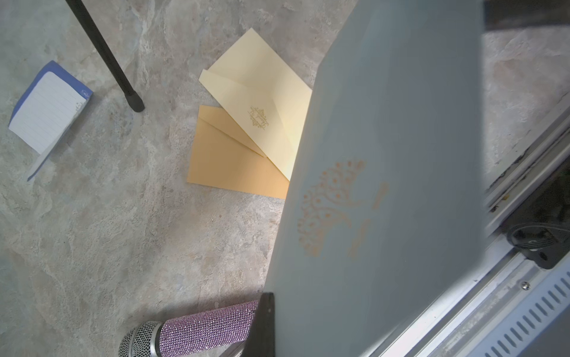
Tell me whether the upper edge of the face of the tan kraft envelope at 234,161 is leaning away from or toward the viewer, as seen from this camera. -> Away.
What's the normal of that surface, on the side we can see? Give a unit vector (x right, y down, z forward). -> [0.01, -0.09, -1.00]
